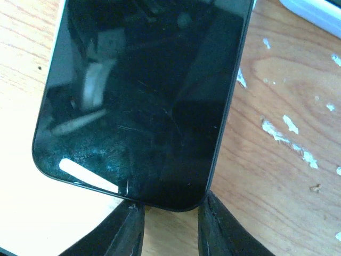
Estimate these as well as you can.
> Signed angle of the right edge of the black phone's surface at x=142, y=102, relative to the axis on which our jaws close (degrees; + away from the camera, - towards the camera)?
-2
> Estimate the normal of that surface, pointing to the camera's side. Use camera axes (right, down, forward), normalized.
x=-0.06, y=-0.01, z=-1.00
